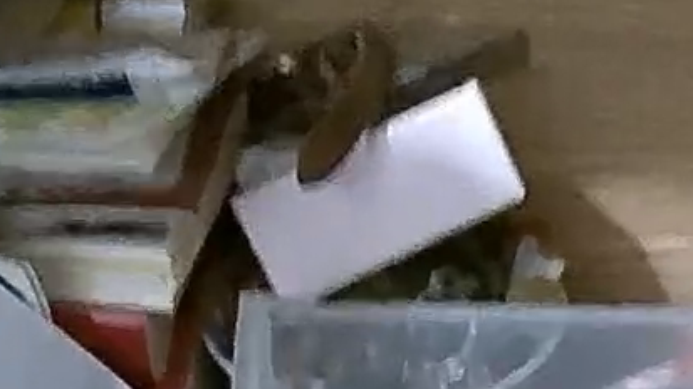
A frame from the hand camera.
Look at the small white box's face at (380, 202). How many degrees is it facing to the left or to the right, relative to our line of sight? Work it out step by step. Normal (right, down, forward): x=0.00, y=0.17, z=-0.99
Result: 2 deg right.
